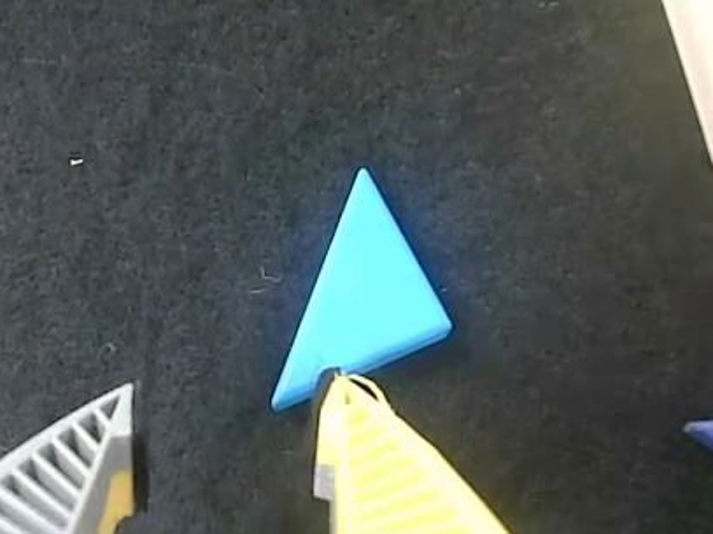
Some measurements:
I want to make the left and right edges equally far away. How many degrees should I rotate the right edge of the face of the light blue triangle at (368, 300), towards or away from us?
Turn it away from us by 2 deg

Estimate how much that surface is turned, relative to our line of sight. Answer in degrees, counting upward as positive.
12

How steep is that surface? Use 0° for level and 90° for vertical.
1 deg

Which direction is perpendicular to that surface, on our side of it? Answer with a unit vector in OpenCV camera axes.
x=-0.05, y=-0.24, z=-0.97

